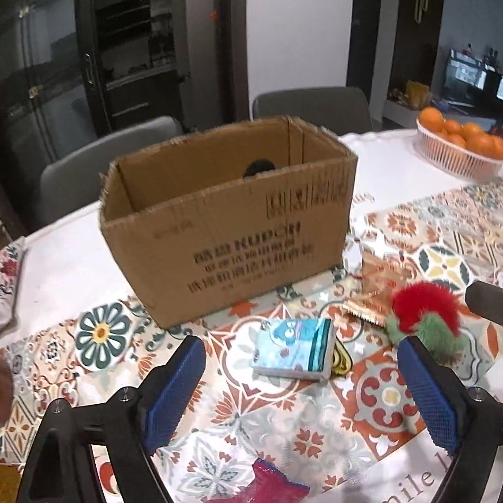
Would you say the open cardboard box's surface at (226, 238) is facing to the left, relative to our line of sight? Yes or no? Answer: No
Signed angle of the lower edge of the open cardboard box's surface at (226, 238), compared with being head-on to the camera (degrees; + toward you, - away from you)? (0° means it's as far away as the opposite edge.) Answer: -40
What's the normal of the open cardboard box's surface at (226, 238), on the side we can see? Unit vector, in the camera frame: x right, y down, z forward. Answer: [0.33, 0.65, -0.69]
